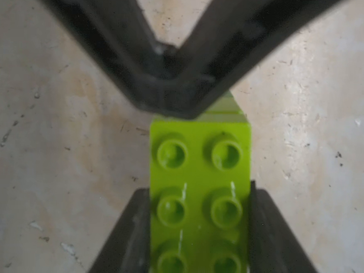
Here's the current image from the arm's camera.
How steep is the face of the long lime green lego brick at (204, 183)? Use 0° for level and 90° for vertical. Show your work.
Normal (right, down, forward): (-0.08, 0.22, -0.97)
Up: (0.01, 0.37, -0.93)
Result: 11°.
